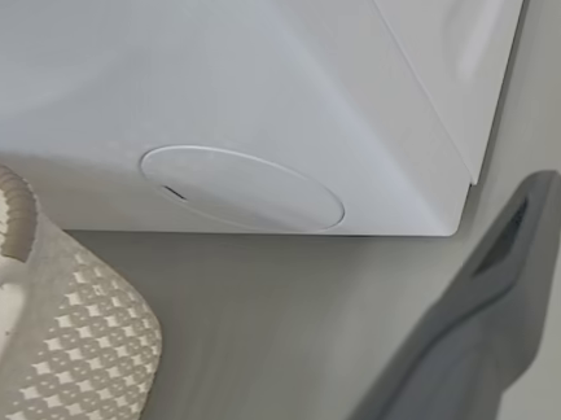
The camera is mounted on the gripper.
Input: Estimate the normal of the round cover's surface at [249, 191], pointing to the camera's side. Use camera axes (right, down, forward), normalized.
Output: x=-0.29, y=0.89, z=-0.35
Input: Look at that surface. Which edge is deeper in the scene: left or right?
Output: left
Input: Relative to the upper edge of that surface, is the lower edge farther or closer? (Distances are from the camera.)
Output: farther
